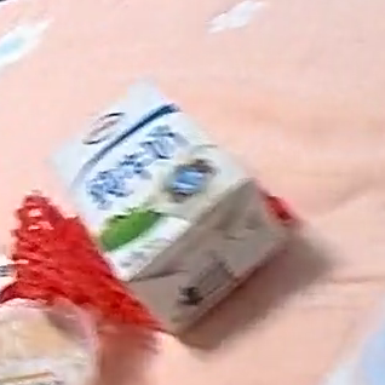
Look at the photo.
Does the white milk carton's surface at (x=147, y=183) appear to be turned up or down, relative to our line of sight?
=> up
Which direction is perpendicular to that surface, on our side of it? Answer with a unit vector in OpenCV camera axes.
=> x=-0.45, y=-0.64, z=-0.62
